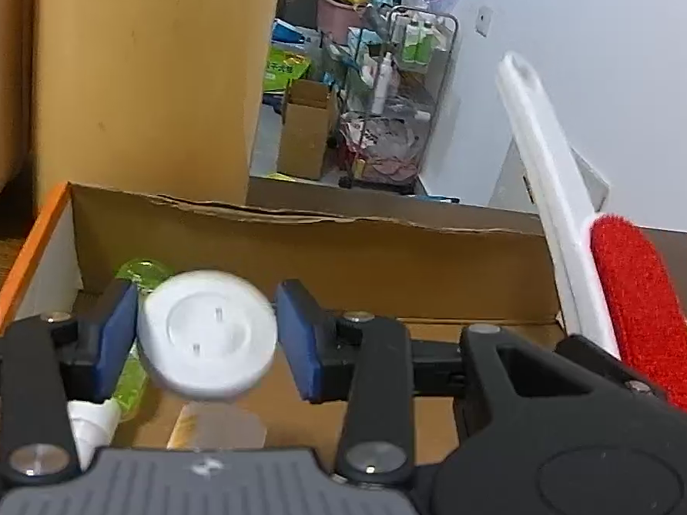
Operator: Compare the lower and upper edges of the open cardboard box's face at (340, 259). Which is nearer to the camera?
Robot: the upper edge
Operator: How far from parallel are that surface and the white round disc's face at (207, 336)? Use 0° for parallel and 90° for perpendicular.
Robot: 69°
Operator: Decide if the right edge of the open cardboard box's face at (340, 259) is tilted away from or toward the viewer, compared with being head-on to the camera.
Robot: away from the viewer
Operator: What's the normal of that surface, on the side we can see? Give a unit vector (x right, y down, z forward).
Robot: [0.19, 0.58, -0.80]
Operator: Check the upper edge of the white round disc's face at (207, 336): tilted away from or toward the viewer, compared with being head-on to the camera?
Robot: away from the viewer
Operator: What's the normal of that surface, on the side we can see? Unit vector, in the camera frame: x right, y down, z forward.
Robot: [0.21, -0.55, -0.81]
